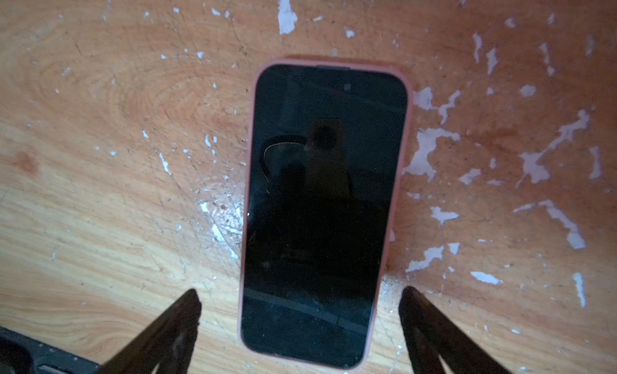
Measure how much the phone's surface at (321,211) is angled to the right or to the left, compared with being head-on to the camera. Left by 1°.
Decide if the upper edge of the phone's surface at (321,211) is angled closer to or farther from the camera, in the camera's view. Closer.
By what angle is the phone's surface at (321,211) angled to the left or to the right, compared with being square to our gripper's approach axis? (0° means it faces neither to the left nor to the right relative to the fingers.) Left by 6°.
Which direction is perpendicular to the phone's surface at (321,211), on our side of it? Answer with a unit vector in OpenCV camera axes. (-0.07, 0.21, -0.97)
